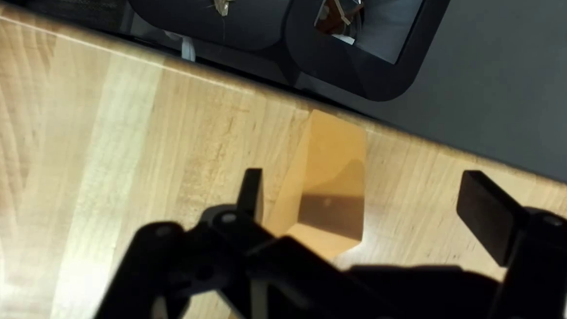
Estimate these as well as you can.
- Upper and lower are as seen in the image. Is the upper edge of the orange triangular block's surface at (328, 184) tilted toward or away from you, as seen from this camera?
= Away from me
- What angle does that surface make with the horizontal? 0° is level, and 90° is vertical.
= 45°
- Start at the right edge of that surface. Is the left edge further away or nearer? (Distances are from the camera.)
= Nearer
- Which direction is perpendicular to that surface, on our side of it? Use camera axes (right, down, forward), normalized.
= x=0.31, y=-0.45, z=-0.84
